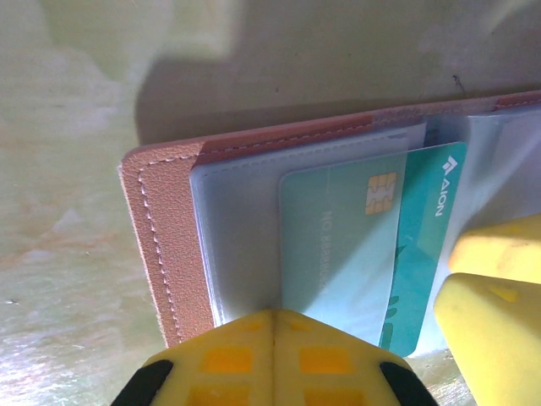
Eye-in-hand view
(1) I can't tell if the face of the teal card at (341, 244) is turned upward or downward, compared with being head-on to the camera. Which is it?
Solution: Downward
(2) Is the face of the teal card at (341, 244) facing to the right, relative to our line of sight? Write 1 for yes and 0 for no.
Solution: 1
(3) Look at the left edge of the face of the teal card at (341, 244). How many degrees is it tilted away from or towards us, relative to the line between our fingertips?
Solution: 20 degrees towards us
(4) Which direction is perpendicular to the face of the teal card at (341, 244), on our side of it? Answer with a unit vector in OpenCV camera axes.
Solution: (0.32, 0.42, -0.85)
